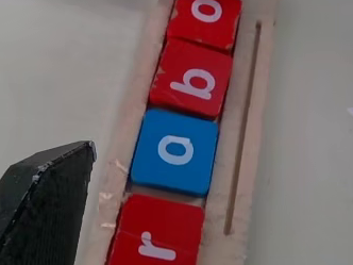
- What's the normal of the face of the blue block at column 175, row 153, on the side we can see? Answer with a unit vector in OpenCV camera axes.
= (0.07, -0.36, -0.93)
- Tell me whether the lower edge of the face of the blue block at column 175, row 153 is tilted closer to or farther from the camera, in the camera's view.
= closer to the camera
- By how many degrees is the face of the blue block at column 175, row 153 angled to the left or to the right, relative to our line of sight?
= 4° to the right
